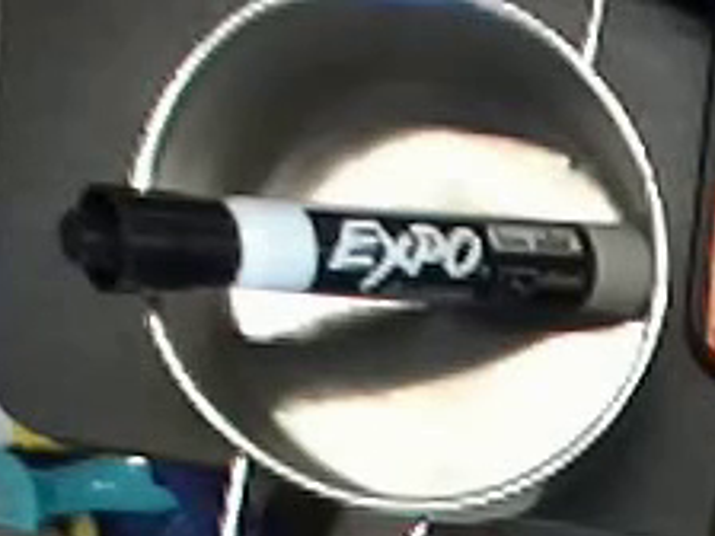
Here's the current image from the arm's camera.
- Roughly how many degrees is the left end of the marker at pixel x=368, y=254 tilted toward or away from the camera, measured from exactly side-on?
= 11 degrees toward the camera.
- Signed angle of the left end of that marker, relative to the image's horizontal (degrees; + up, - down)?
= 5
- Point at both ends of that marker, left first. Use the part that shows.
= x=60, y=228 and x=652, y=279
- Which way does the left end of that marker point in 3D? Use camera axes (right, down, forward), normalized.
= [-0.98, -0.02, -0.18]
